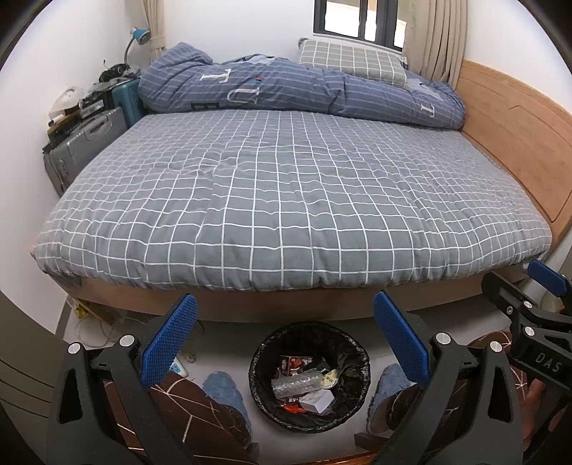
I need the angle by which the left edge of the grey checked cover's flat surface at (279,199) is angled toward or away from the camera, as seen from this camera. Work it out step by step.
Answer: Normal (right, down, forward): [0.05, -0.70, -0.71]
Result: toward the camera by 3 degrees
